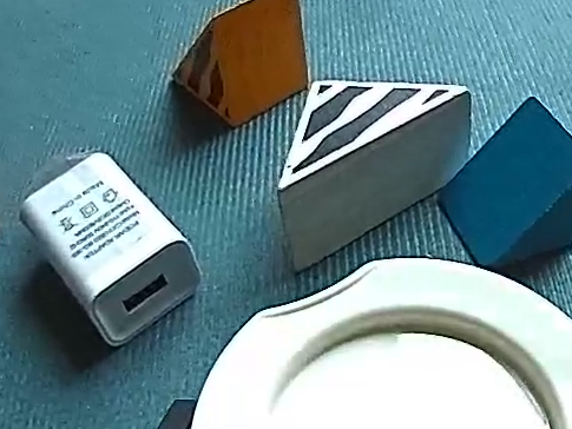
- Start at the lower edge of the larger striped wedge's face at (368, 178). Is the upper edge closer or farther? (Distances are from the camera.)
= closer
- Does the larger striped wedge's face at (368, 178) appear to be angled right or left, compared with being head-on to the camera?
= right
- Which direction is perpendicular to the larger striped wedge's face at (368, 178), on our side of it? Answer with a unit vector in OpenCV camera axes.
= [0.51, 0.54, -0.66]
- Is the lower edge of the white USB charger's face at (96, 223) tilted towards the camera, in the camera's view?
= yes
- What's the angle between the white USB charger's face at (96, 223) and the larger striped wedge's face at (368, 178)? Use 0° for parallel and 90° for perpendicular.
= 86°
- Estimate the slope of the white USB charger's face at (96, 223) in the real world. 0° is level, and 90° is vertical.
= 2°
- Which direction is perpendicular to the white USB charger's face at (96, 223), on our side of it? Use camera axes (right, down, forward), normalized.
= [-0.13, -0.66, -0.74]
